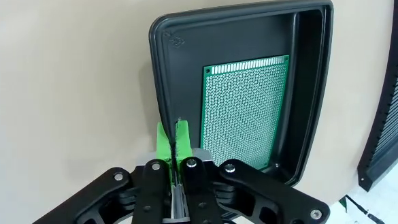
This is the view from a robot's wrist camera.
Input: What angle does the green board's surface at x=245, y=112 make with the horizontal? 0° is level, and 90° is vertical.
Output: 2 degrees
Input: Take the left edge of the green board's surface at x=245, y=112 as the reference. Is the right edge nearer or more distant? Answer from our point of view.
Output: more distant
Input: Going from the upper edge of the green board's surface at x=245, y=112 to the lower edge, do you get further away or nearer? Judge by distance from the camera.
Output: further away
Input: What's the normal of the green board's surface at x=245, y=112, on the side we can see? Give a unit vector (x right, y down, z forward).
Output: [0.35, 0.48, -0.80]
